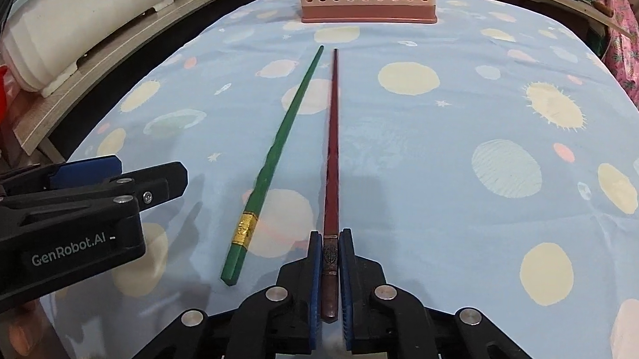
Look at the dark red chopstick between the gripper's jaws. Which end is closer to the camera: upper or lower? lower
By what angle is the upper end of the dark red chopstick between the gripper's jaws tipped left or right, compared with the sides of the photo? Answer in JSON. {"direction": "right", "degrees": 1}
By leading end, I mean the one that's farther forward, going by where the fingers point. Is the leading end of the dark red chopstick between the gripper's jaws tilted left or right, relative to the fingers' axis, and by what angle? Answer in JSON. {"direction": "right", "degrees": 1}
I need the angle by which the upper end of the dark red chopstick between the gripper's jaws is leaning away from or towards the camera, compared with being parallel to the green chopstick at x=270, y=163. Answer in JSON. {"direction": "away", "degrees": 3}
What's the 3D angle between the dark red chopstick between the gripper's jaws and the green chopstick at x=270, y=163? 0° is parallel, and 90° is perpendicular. 9 degrees
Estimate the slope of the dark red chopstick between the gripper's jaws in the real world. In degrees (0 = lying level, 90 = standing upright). 3 degrees
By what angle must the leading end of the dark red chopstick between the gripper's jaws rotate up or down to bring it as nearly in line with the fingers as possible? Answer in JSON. {"turn": "down", "degrees": 33}
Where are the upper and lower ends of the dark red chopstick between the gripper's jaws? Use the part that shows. x=335, y=48 and x=328, y=322
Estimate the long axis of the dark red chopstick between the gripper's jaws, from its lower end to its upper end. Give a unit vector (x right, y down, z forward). [0.05, -0.76, 0.65]
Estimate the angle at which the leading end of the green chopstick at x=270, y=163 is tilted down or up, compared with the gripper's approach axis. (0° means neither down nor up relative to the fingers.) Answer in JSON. {"direction": "up", "degrees": 36}
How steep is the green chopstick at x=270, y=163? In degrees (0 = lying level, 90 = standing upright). 1 degree
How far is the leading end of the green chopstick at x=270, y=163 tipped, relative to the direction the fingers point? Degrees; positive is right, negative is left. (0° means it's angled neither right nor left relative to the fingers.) 12
